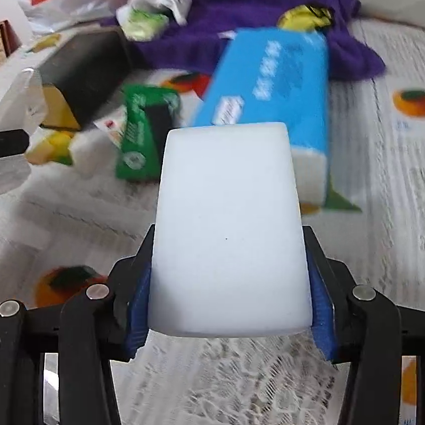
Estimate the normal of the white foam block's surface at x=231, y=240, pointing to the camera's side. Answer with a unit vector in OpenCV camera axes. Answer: [-0.12, -0.45, -0.88]
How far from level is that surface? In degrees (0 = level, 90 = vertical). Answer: 6 deg
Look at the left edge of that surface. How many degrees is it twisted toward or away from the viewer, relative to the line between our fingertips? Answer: away by 4 deg
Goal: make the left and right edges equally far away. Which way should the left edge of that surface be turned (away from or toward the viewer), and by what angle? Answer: turn it toward the viewer by 4 deg
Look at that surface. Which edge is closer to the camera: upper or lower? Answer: lower
